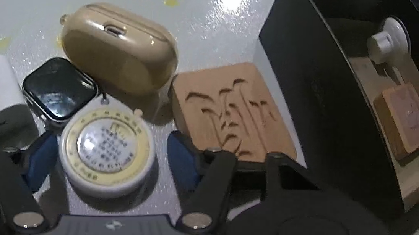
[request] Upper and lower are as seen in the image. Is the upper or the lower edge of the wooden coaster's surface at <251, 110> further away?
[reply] the upper edge
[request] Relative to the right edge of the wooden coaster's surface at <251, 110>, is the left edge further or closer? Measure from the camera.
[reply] closer
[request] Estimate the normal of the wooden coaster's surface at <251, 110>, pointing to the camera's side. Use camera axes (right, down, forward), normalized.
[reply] (0.29, -0.45, -0.85)
